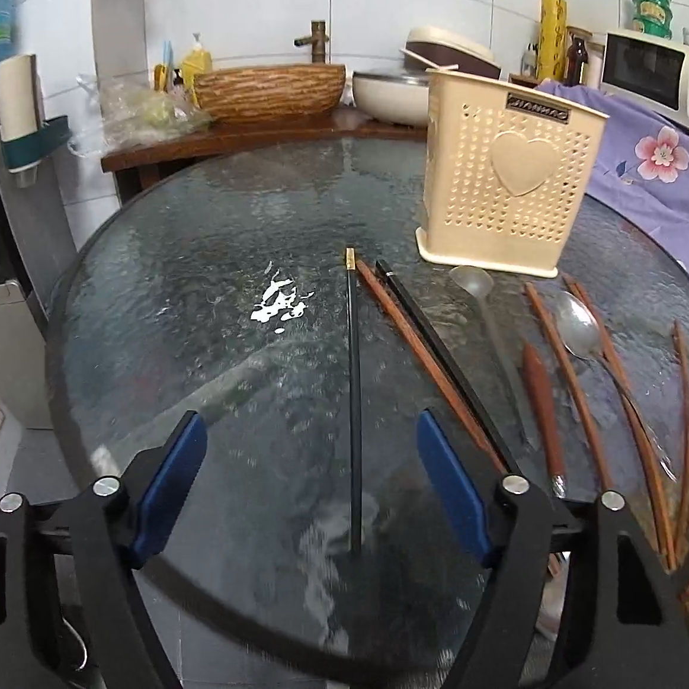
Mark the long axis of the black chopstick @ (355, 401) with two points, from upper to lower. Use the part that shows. (349, 247) and (356, 554)
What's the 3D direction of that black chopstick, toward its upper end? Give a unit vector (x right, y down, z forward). x=-0.01, y=-0.71, z=0.71
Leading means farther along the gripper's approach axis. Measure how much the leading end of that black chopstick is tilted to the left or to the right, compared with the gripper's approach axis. 4 degrees right
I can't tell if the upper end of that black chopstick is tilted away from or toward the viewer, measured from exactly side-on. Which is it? away
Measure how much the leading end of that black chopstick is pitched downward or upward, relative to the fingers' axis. 26 degrees up
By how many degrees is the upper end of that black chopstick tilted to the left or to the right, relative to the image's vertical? 1 degree left
